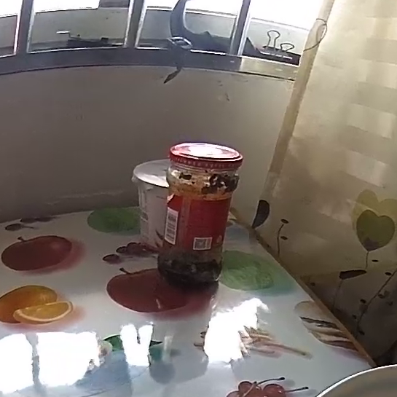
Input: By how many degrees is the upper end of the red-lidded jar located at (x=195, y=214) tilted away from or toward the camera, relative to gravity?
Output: 1° away from the camera
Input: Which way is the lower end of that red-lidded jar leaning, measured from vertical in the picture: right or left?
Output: left
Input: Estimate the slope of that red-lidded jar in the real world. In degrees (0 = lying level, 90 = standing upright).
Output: 88°
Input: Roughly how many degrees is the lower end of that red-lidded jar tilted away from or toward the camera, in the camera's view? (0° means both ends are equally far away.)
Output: 21° away from the camera
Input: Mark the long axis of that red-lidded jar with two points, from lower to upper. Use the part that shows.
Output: (x=185, y=286) and (x=208, y=143)
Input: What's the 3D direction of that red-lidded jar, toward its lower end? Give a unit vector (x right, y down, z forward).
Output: [-0.13, 0.94, 0.31]
